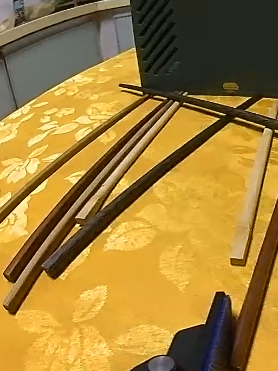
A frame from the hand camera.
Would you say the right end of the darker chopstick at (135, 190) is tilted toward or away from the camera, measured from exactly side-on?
away from the camera
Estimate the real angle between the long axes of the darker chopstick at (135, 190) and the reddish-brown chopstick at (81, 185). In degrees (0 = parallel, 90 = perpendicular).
15 degrees
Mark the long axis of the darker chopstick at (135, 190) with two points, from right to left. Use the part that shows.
(232, 115) and (46, 273)
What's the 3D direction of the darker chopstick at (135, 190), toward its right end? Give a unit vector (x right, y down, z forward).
[0.65, -0.53, 0.55]
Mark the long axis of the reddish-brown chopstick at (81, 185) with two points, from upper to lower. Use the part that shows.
(167, 100) and (7, 279)
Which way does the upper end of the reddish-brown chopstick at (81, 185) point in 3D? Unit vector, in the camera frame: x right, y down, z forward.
[0.44, -0.57, 0.70]
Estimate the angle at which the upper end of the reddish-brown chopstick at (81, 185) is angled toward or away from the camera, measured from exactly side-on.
44 degrees away from the camera
